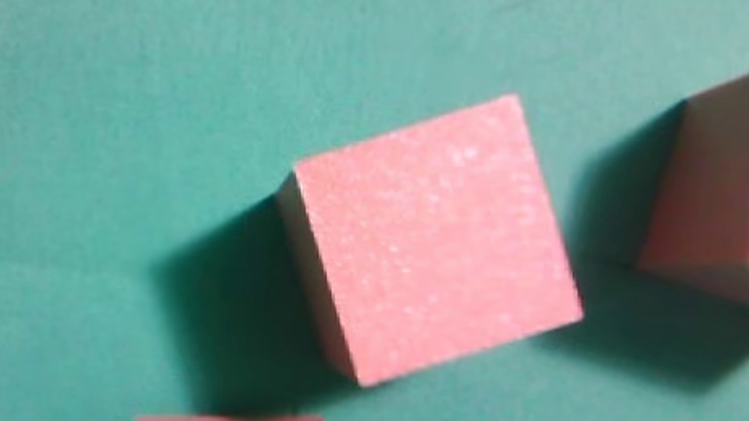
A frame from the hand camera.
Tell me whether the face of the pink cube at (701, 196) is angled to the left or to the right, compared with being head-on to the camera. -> Left.
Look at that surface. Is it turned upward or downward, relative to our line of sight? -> Up.
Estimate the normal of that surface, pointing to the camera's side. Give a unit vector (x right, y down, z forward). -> [-0.89, -0.28, -0.36]
